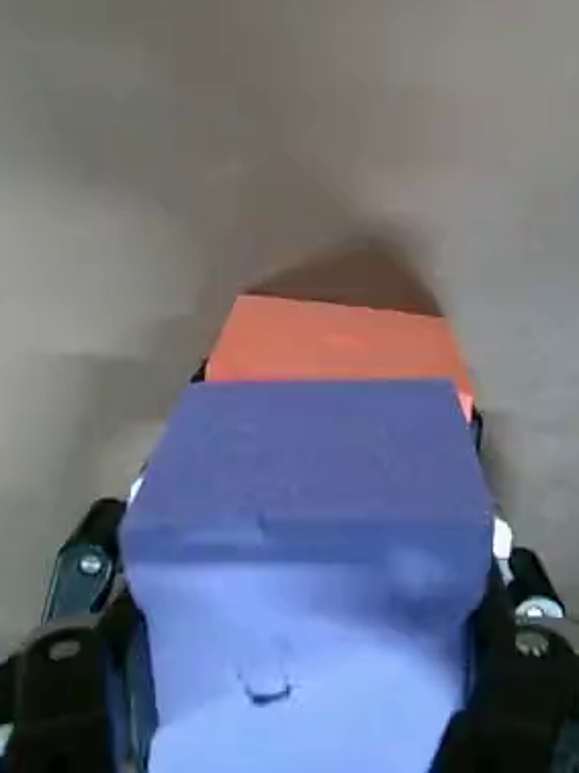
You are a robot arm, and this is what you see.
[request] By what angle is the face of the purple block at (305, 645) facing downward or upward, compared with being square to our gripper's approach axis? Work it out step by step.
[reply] Normal (right, down, forward): [-0.07, 0.33, -0.94]
Fingers: [0.10, -0.24, 0.97]
Result: Downward by 5°
